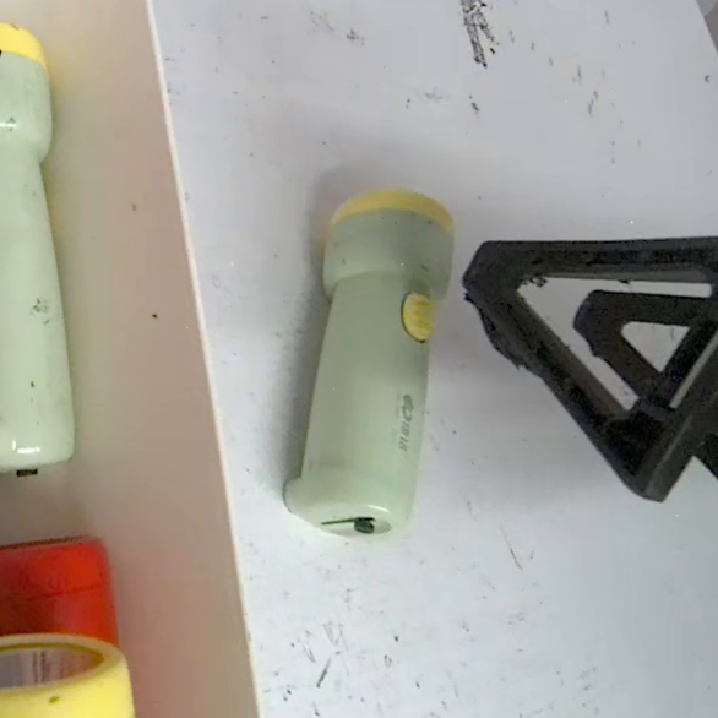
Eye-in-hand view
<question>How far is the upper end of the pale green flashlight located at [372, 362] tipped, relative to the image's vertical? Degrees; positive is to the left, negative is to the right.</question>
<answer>-6</answer>
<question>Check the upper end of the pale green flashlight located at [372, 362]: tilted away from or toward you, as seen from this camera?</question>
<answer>Away from me.</answer>
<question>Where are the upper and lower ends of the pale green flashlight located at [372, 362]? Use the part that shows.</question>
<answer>[389, 189] and [354, 535]</answer>
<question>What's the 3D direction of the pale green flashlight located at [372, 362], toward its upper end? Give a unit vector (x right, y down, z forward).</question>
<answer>(0.10, -0.88, 0.46)</answer>
